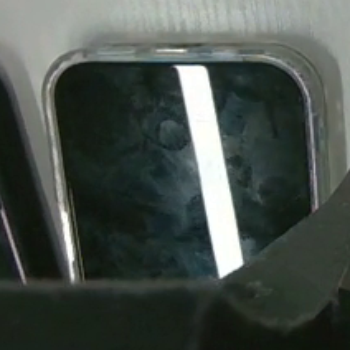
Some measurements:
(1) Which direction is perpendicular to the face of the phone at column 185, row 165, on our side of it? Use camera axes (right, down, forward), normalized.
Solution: (-0.41, 0.35, -0.84)
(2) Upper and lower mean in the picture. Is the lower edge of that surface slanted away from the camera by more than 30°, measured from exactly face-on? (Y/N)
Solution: N
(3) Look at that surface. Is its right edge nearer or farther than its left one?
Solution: nearer
